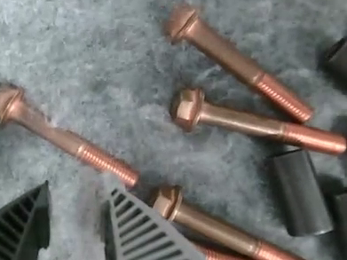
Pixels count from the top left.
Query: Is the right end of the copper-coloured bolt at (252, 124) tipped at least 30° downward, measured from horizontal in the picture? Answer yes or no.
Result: no
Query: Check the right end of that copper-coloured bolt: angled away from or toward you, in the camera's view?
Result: away from me
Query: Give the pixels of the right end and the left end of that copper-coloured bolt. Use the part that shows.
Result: (346, 148) and (172, 103)
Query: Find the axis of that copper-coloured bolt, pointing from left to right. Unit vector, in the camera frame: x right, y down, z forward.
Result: x=0.94, y=0.26, z=0.21
